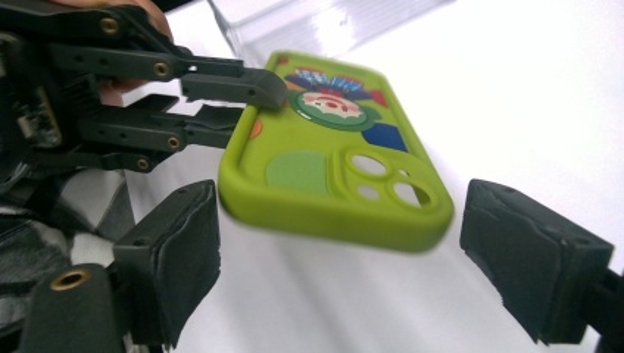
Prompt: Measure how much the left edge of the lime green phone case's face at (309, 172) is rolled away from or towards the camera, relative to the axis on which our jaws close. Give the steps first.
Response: Normal (right, down, forward): (0.18, -0.81, -0.57)
Line between the fingertips: (1.00, 0.01, 0.01)
Result: Towards by 10°

